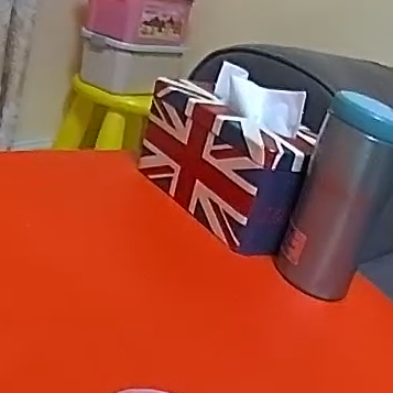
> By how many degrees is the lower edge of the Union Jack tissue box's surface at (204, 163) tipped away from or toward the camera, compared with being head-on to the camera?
0°
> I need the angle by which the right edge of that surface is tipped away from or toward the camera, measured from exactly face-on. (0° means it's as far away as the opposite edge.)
50° toward
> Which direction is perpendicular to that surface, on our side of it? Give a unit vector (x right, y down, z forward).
x=-0.78, y=0.02, z=-0.63
